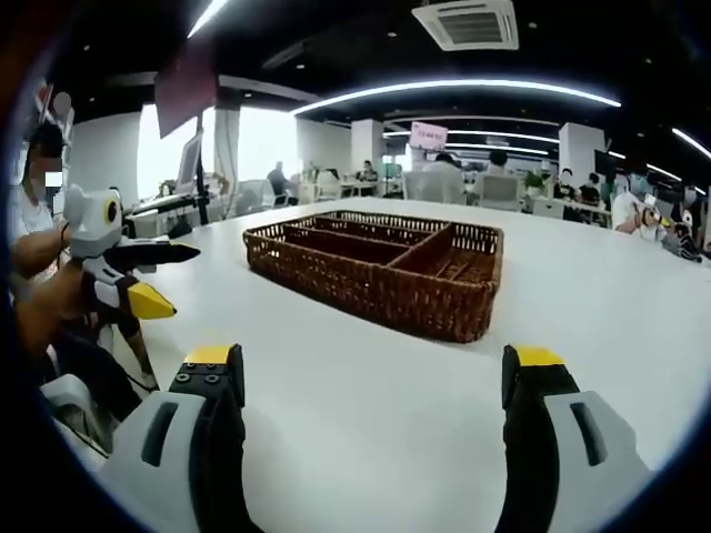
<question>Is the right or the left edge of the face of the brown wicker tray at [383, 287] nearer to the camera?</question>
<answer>right</answer>
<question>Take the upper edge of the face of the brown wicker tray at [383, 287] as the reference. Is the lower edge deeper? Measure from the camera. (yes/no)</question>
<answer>yes</answer>
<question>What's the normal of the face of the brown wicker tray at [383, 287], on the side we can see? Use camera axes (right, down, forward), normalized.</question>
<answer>x=-0.58, y=0.28, z=-0.77</answer>
